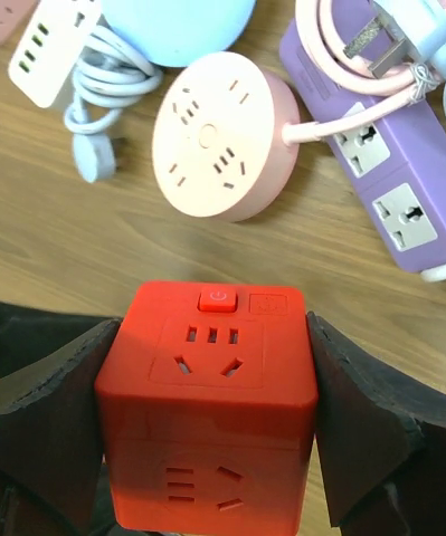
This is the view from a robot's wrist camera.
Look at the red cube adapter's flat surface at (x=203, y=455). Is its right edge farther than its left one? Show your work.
Normal (right, down, forward): (-0.09, 0.44, -0.89)
Result: no

